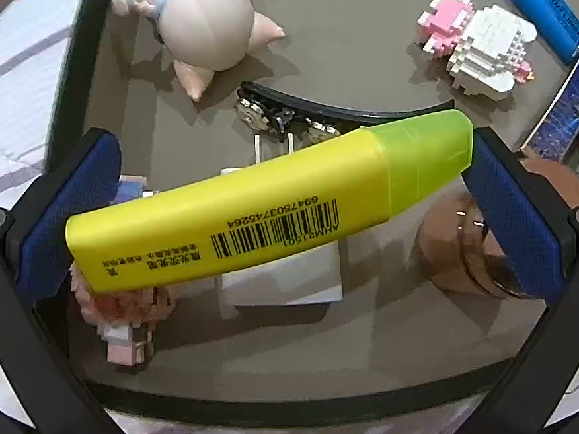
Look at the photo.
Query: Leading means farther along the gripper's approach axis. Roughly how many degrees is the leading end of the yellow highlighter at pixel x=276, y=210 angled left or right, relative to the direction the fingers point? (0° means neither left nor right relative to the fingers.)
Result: right by 73 deg
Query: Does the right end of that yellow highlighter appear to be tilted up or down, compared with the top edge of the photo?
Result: up
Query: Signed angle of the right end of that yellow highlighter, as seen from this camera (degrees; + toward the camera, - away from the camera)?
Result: -6
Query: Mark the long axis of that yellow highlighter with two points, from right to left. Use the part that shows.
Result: x=475, y=131 and x=69, y=256
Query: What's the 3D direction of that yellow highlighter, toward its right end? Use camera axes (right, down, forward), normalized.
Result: (0.94, -0.32, 0.10)
